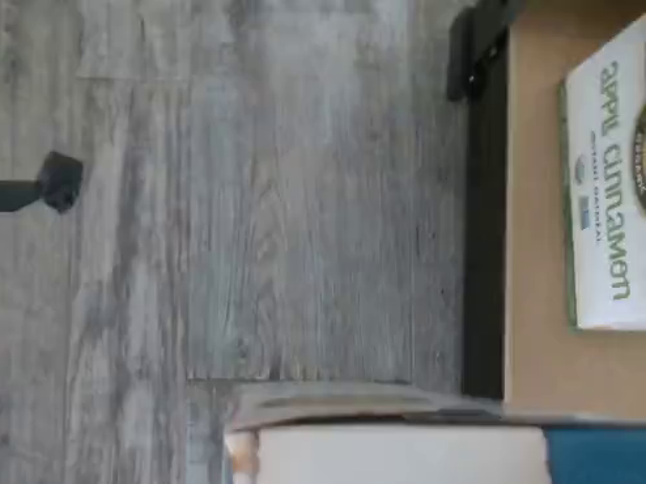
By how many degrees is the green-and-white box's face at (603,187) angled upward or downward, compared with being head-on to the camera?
3 degrees up
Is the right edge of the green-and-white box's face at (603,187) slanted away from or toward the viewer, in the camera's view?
toward
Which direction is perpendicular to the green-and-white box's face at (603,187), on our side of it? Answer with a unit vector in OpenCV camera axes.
(-0.99, 0.01, -0.15)
